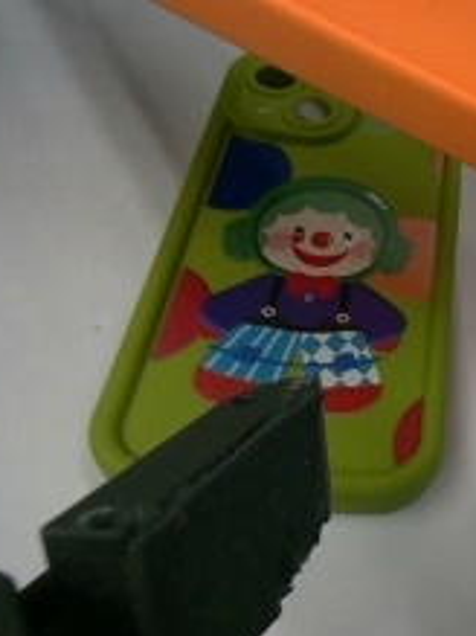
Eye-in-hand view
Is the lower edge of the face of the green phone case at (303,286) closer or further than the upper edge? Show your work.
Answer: Normal (right, down, forward): [-0.18, -0.55, -0.81]
Result: Closer.
